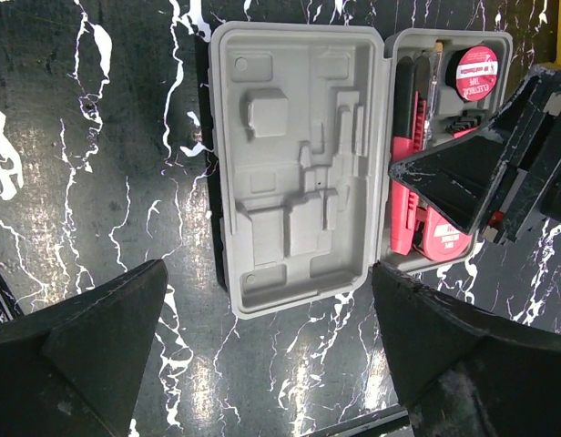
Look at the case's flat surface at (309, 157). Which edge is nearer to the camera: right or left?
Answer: left
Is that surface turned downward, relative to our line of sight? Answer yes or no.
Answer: yes
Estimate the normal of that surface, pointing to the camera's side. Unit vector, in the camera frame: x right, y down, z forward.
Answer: (0.35, 0.28, -0.90)
